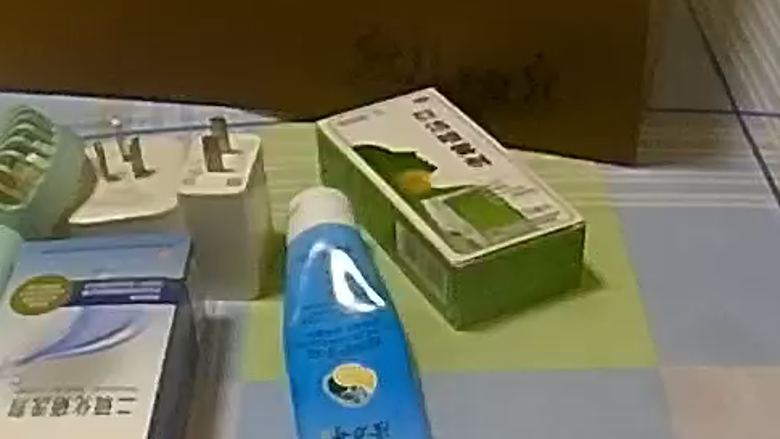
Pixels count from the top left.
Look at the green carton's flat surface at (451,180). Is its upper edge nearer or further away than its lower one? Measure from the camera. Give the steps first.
Normal (right, down, forward): x=-0.05, y=-0.81, z=-0.59
Result: further away
